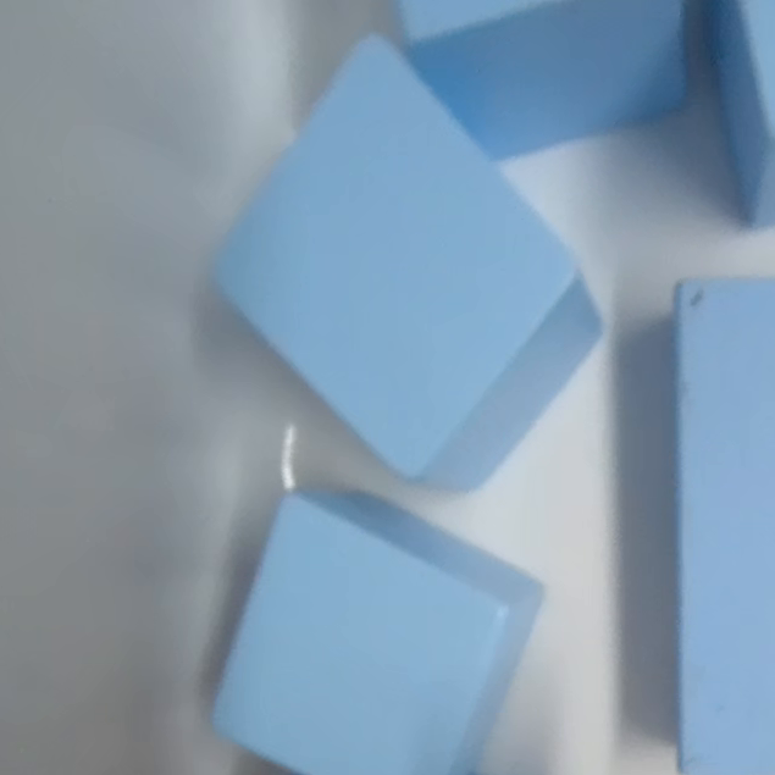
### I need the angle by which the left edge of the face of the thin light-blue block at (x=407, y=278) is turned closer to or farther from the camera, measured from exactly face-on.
18 degrees farther

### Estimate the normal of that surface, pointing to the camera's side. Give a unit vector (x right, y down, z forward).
(-0.34, -0.11, -0.94)

